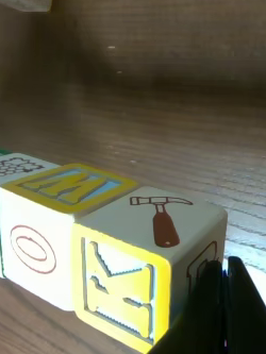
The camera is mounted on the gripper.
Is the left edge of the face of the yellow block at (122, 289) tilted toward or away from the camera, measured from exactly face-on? away
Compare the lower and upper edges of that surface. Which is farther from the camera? lower
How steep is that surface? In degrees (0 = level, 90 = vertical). 10 deg
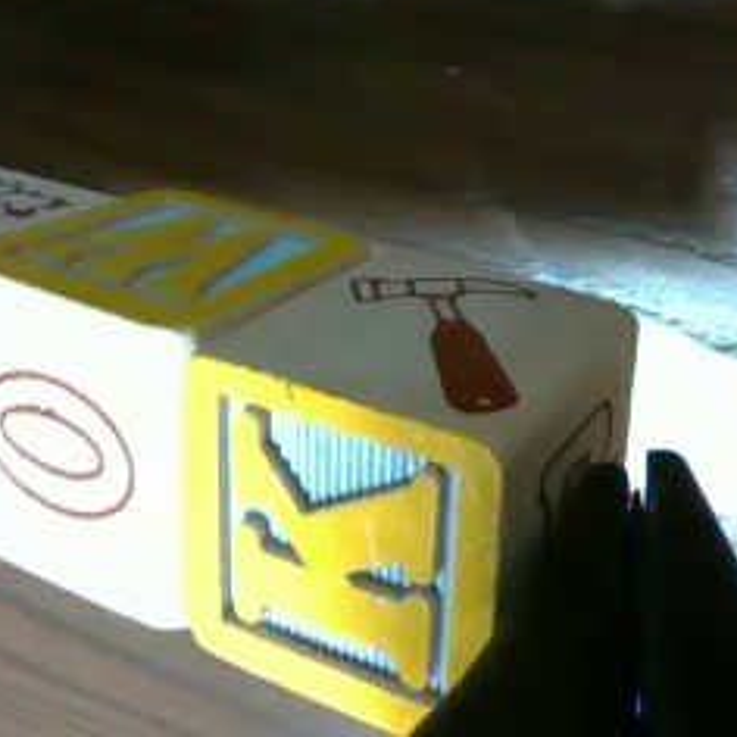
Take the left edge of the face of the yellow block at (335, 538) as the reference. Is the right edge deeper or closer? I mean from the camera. closer
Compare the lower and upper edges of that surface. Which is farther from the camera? lower
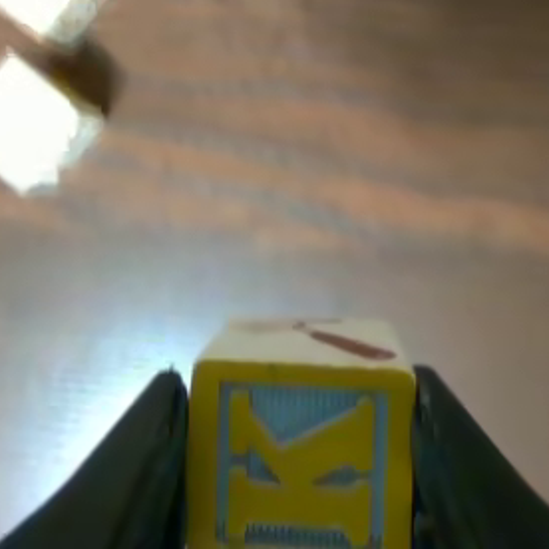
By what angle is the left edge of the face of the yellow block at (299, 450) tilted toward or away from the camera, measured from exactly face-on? away by 1 deg
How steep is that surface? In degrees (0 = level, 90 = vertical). 9 deg
